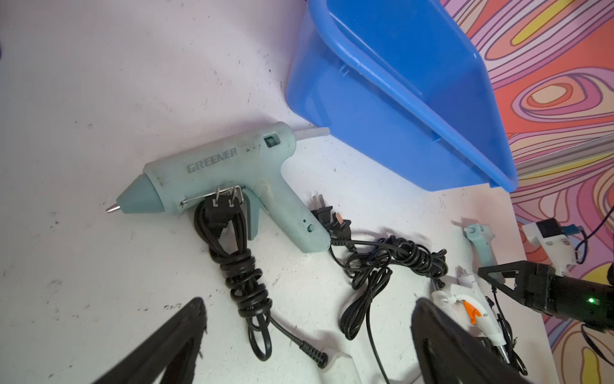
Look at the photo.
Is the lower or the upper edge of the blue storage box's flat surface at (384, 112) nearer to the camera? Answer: The upper edge
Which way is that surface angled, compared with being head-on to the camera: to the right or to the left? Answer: To the left
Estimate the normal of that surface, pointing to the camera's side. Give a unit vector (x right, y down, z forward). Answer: [-0.26, 0.93, -0.25]
